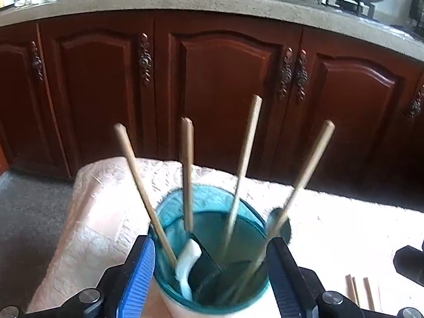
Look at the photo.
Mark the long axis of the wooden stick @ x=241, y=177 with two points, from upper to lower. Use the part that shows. x=257, y=95 and x=222, y=258
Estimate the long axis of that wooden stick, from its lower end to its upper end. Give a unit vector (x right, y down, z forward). x=0.18, y=-0.96, z=-0.21
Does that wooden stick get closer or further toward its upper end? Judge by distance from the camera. closer
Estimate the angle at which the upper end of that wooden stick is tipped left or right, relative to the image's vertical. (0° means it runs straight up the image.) 12° right
